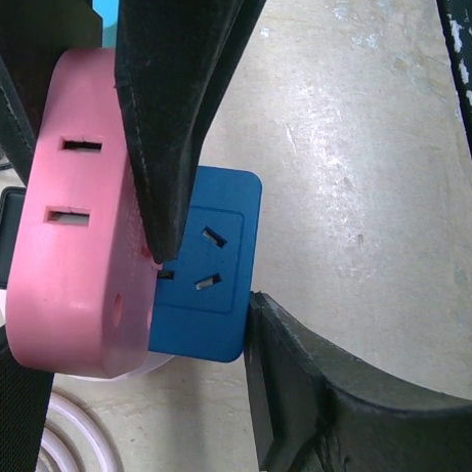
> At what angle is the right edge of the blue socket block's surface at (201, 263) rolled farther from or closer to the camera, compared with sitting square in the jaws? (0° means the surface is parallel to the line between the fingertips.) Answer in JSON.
{"direction": "closer", "degrees": 4}
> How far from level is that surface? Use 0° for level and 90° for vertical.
2 degrees
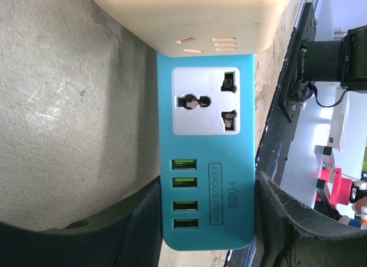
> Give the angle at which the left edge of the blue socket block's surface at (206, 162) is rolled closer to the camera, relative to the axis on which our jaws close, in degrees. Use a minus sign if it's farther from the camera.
2
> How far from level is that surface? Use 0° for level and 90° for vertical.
56 degrees
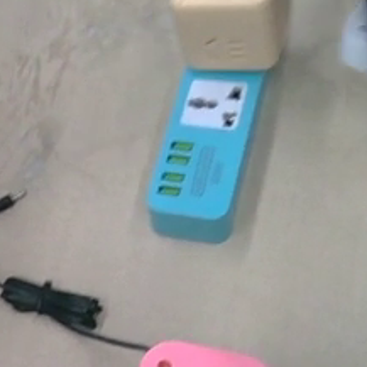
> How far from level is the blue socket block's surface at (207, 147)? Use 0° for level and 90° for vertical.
1 degree
